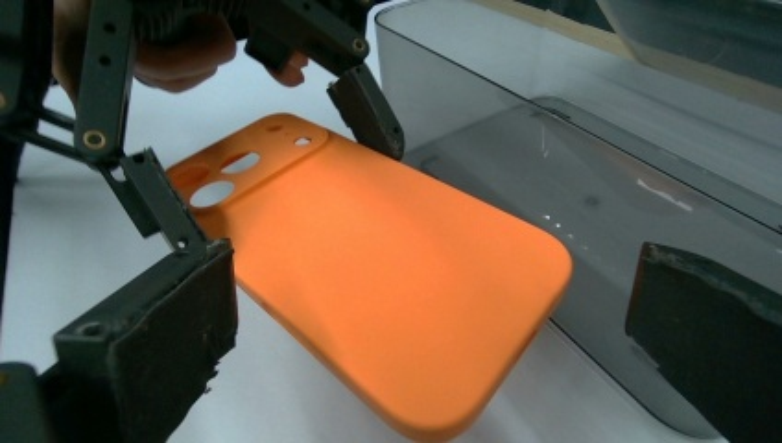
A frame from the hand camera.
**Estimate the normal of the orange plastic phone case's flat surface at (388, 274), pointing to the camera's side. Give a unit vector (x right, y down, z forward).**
(-0.06, -0.71, -0.70)

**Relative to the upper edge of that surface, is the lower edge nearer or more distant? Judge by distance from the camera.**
nearer

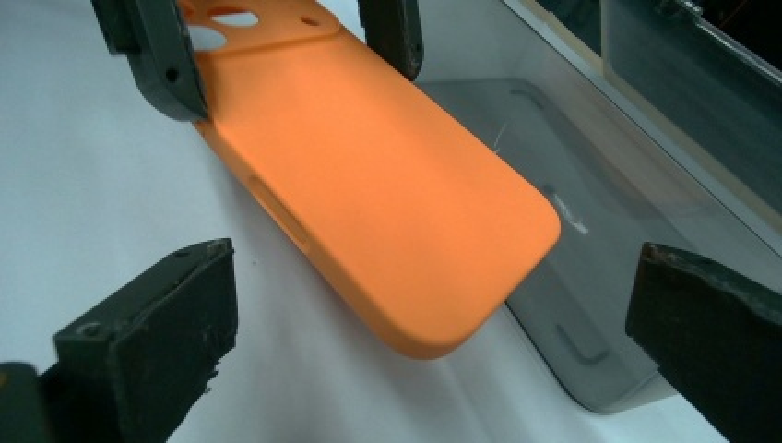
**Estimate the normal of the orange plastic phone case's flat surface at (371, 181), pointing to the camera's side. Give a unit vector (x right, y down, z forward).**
(0.31, -0.59, -0.75)

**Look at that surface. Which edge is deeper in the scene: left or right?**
the right edge

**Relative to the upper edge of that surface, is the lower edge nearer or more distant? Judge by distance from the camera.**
nearer

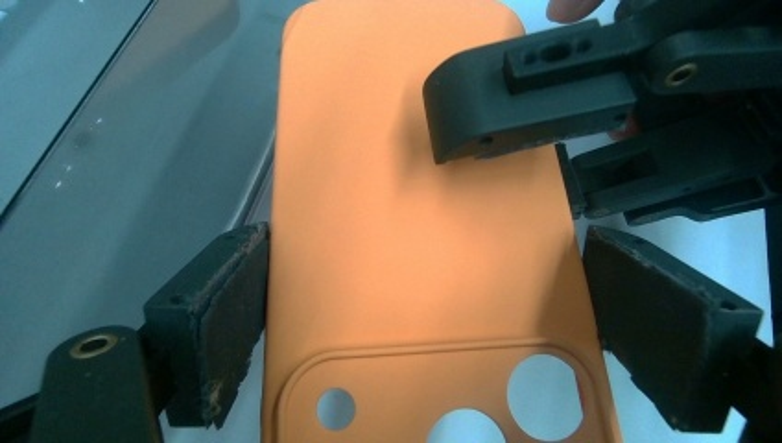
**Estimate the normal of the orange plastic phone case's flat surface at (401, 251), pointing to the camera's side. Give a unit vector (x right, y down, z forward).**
(0.02, -0.37, -0.93)

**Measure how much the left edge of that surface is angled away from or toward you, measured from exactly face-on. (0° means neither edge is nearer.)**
toward me by 3 deg

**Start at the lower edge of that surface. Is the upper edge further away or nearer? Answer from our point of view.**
further away

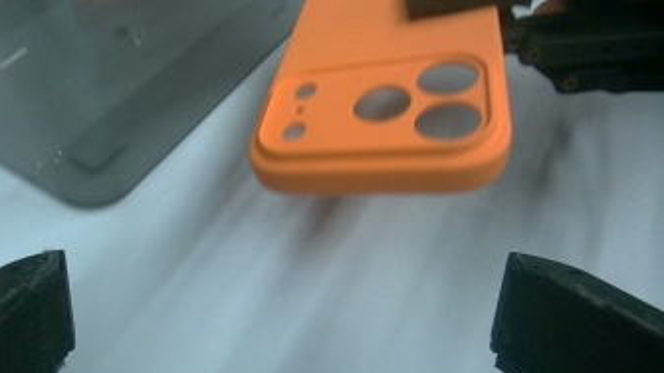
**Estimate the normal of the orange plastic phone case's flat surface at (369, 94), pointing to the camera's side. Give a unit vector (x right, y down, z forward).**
(-0.09, -0.67, -0.74)

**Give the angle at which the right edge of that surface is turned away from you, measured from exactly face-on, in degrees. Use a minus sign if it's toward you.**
-4

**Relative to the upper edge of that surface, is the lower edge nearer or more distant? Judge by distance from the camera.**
nearer

